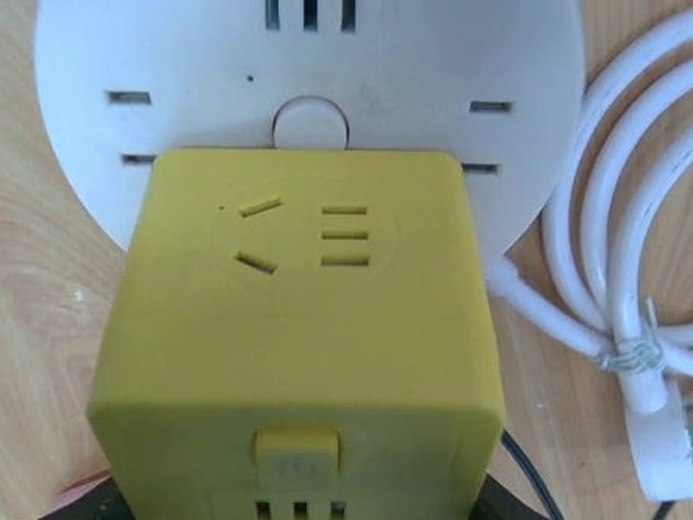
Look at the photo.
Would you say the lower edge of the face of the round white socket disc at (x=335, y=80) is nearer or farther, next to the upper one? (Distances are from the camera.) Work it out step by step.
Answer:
Normal (right, down, forward): [-0.03, 0.57, -0.82]
Result: Farther.
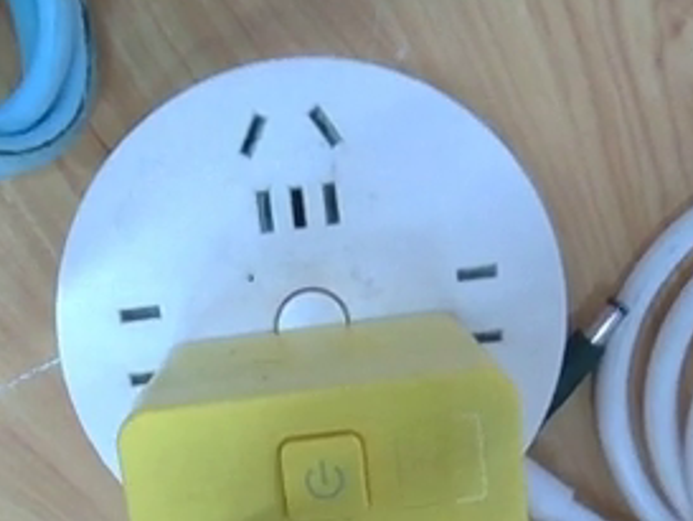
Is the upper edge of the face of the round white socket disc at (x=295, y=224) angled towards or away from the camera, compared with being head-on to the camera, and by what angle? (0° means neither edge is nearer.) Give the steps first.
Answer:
Normal (right, down, forward): [0.04, 0.07, -1.00]
Result: 2° towards.
